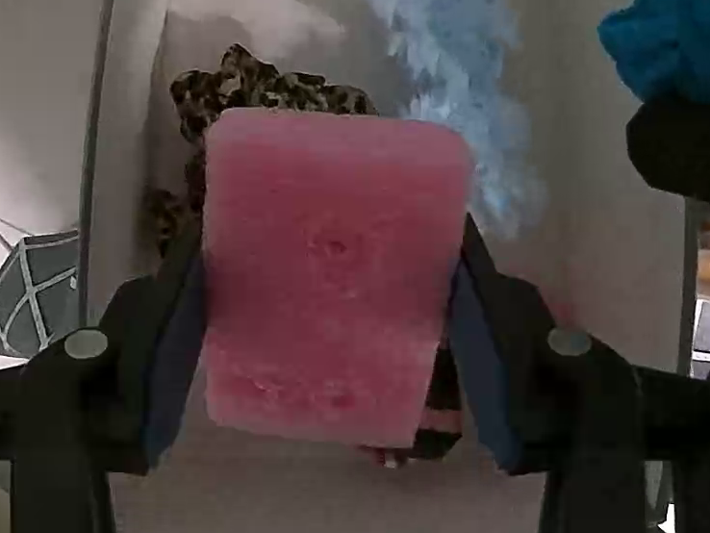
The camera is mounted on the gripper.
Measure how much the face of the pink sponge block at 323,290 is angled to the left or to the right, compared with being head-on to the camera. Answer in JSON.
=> {"direction": "left", "degrees": 3}
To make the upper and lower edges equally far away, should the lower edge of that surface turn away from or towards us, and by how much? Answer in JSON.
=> {"turn": "towards", "degrees": 31}
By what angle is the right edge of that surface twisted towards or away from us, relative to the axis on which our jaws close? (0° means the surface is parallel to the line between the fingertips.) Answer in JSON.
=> {"direction": "towards", "degrees": 3}
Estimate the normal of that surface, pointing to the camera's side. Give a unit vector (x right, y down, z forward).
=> [0.00, 0.47, -0.88]
